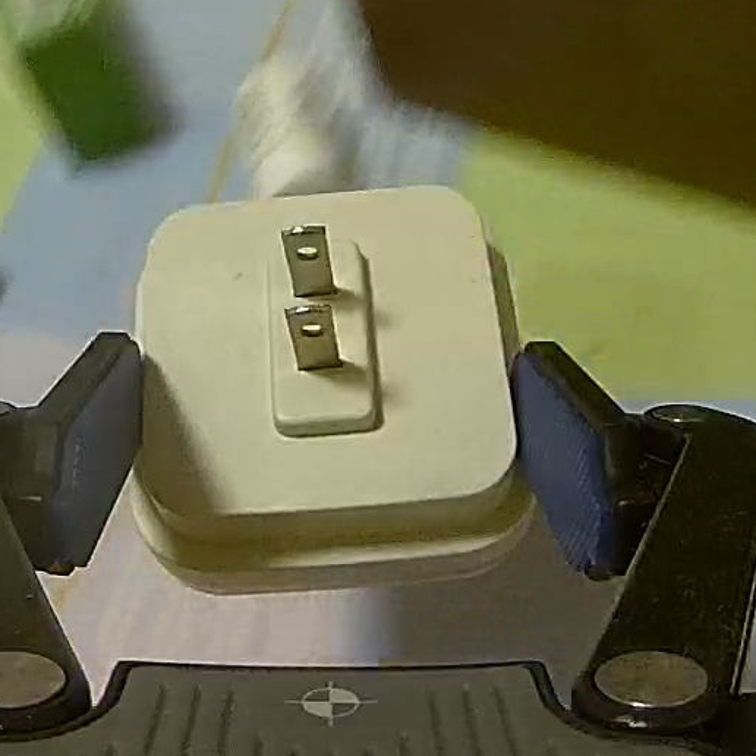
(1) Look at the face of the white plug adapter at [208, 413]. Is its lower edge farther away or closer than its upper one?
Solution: Closer
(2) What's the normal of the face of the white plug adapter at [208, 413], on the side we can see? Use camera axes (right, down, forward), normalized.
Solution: [-0.04, -0.47, -0.88]
